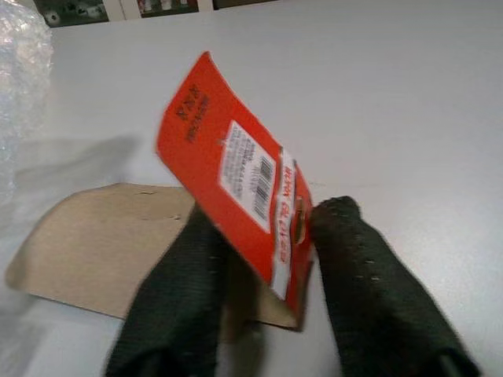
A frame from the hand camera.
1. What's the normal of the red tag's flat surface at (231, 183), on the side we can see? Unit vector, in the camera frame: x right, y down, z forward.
[0.80, -0.34, -0.49]
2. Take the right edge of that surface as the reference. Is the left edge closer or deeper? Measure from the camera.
Closer
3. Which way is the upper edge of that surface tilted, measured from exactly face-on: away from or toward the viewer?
Away
